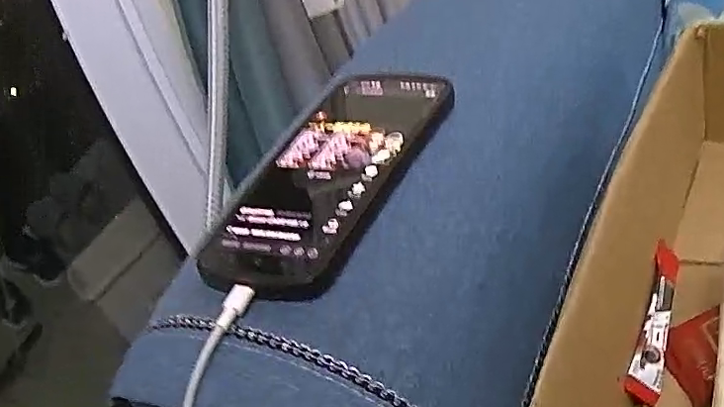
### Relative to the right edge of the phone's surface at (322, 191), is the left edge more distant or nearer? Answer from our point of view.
more distant

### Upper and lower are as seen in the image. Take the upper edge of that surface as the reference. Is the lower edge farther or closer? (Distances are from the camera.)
closer

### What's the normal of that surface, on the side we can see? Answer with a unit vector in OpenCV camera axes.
[-0.25, -0.76, -0.60]

